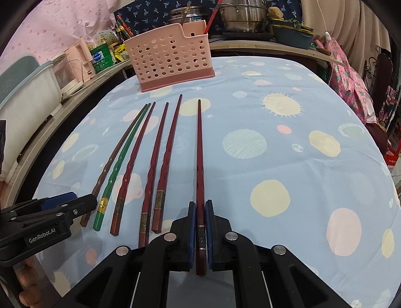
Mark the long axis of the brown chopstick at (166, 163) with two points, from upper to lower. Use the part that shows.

(181, 94) and (156, 233)

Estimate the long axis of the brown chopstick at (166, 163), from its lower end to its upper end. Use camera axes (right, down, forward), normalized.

[0.01, -0.74, 0.68]

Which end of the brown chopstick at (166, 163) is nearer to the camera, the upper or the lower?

The lower end

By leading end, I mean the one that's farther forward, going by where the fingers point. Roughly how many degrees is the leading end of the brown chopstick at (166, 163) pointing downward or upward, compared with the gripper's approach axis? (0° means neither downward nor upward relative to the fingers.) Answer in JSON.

{"direction": "up", "degrees": 38}

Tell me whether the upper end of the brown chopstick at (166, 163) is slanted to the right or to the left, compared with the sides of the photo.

Right

